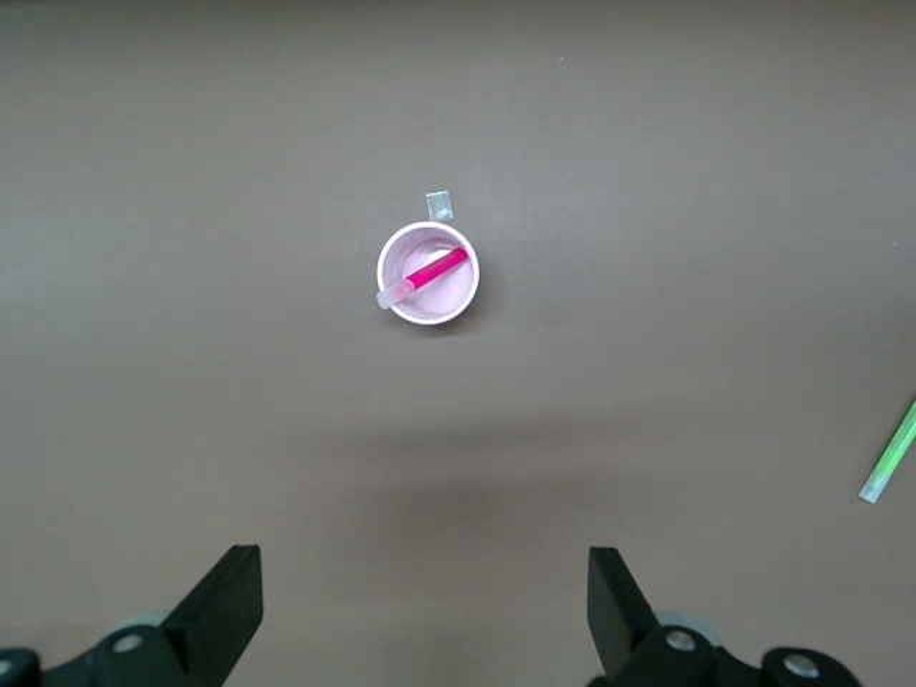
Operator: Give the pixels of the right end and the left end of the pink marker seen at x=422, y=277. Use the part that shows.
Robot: x=466, y=251 and x=378, y=302
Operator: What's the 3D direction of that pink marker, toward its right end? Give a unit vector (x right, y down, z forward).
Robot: [0.61, -0.46, 0.64]
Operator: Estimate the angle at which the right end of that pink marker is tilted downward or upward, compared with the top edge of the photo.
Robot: 31° up.
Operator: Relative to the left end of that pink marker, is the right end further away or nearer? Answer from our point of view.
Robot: Further away.
